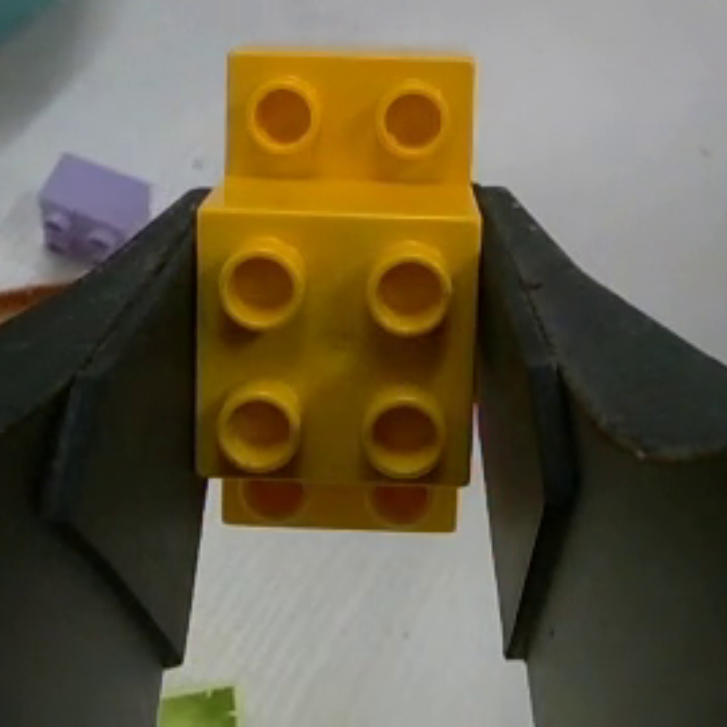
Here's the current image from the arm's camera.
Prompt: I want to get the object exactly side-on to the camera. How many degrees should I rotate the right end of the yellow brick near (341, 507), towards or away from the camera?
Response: turn it away from the camera by 5°

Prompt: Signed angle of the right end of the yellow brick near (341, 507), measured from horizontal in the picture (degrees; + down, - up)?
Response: 2

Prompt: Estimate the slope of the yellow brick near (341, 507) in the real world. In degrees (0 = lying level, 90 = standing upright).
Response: 14°

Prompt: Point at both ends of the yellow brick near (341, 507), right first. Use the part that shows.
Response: (457, 510) and (223, 503)

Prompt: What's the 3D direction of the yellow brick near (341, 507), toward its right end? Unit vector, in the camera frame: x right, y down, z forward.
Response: x=1.00, y=0.02, z=-0.08

